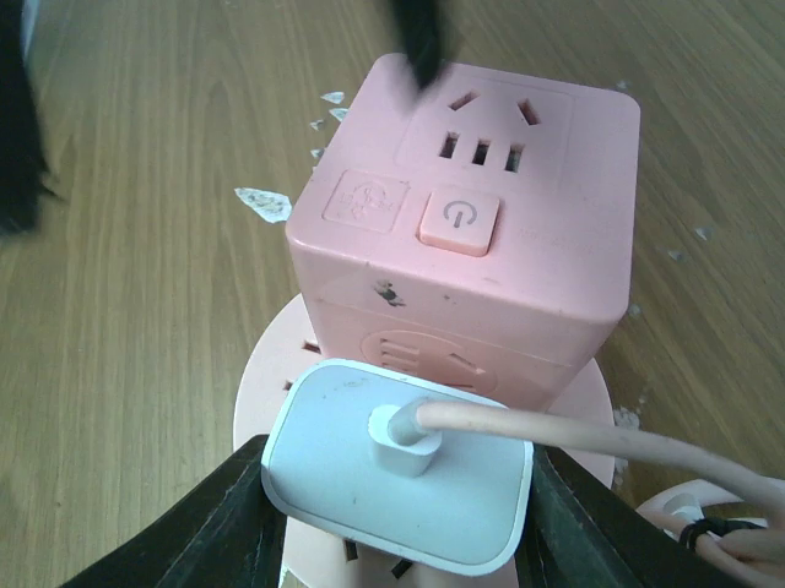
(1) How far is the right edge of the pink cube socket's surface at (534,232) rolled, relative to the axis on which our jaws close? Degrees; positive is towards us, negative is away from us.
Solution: 2
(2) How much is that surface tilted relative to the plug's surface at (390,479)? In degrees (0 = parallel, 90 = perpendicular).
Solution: 2 degrees.
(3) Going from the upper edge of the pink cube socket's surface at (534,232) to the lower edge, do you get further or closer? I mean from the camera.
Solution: Closer.
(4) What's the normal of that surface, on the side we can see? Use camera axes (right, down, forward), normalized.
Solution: x=-0.04, y=-0.48, z=-0.88
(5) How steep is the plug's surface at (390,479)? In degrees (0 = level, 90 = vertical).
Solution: 9 degrees.
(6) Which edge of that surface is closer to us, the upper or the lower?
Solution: The lower edge.
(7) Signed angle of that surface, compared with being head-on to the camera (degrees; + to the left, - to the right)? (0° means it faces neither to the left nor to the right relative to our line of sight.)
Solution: 2
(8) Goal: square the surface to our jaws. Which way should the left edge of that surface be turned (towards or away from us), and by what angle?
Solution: Turn it 1 degree towards us.
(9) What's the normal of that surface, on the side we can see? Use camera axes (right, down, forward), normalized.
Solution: x=-0.02, y=-0.50, z=-0.86
